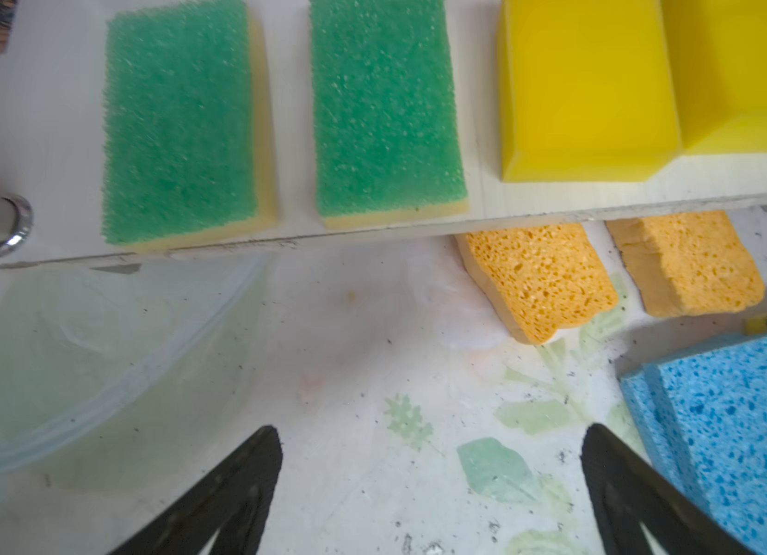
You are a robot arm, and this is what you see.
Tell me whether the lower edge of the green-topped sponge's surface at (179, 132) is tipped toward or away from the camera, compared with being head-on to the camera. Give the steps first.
Normal (right, down, forward): x=-0.15, y=-0.19, z=-0.97
Result: toward

